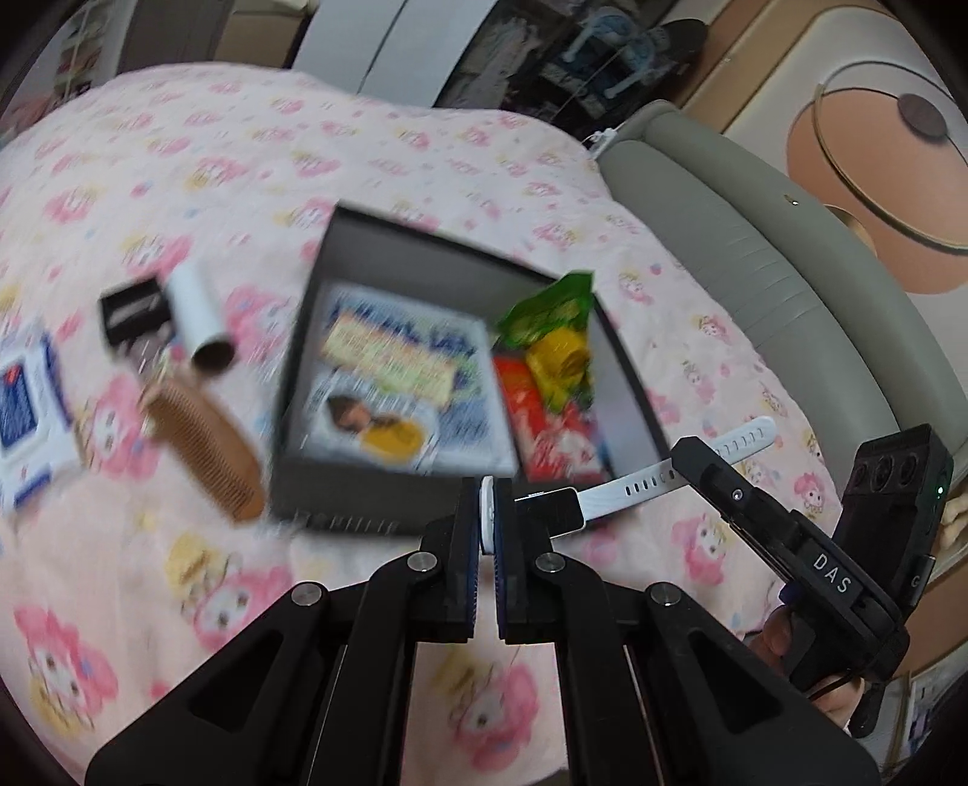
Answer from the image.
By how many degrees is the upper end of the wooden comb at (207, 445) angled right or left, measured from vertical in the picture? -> 35° left.
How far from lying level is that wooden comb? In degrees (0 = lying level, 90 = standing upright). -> 12°.
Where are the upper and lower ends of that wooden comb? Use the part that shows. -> (161, 372) and (261, 513)
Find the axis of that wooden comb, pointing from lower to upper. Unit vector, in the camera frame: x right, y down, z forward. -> (-0.64, -0.76, -0.14)
